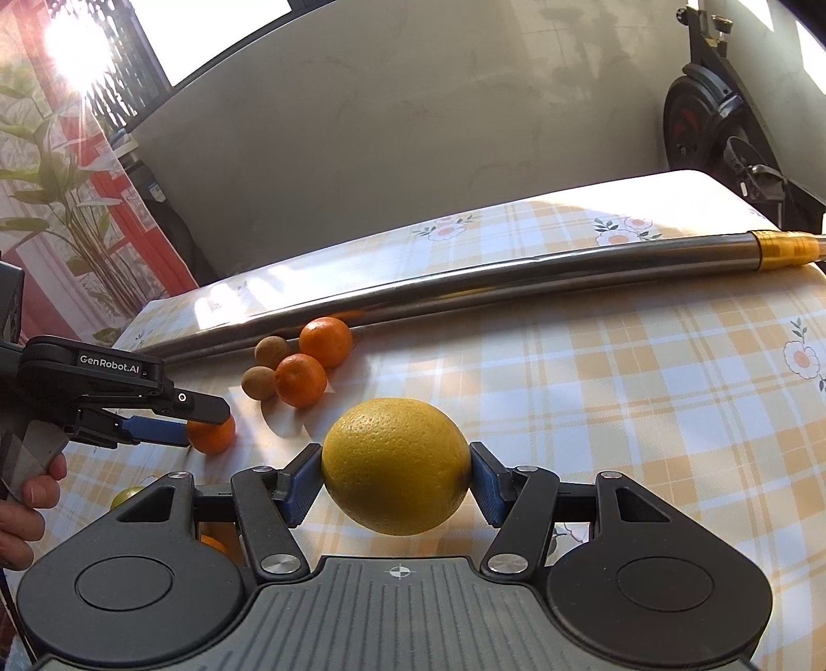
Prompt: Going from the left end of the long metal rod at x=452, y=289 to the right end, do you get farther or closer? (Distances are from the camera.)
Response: Closer

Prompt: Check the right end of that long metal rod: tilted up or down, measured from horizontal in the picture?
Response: Up

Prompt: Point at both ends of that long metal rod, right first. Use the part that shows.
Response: x=764, y=250 and x=139, y=359

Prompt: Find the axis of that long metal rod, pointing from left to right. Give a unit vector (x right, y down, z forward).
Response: x=0.94, y=-0.15, z=-0.30

